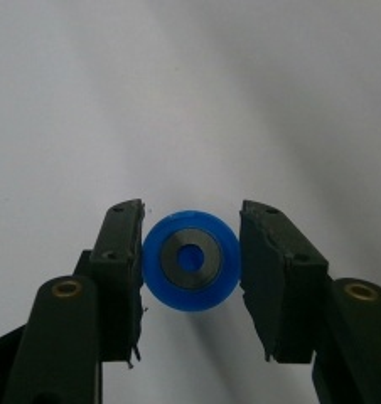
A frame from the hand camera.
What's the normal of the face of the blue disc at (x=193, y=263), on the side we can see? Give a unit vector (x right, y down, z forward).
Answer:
x=0.04, y=-0.12, z=-0.99
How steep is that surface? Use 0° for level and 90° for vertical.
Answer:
16 degrees
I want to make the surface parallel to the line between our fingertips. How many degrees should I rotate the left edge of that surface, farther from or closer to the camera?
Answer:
Turn it 4 degrees closer to the camera
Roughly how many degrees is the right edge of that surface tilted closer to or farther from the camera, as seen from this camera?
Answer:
3 degrees farther
